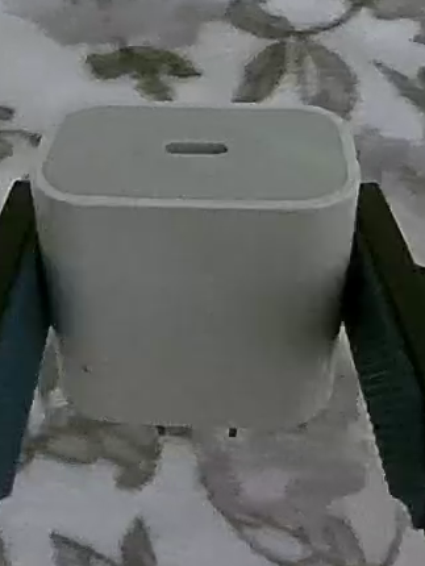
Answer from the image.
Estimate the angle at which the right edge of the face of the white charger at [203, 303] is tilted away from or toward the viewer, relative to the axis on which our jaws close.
3 deg toward
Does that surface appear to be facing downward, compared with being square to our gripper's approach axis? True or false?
true
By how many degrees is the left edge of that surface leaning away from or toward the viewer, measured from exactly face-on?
3 deg away
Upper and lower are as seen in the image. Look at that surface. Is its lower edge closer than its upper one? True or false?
false
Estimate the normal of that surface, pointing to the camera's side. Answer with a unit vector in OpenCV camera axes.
[-0.02, 0.74, -0.67]
